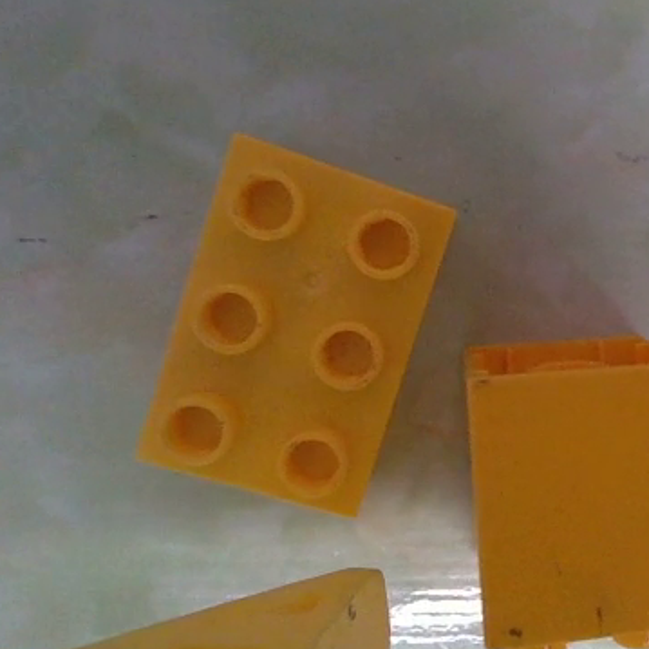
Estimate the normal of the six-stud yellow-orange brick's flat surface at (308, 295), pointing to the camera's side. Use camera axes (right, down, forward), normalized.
[-0.15, 0.08, -0.99]

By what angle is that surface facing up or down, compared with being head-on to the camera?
Down by 2°.

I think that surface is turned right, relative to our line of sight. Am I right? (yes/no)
No.

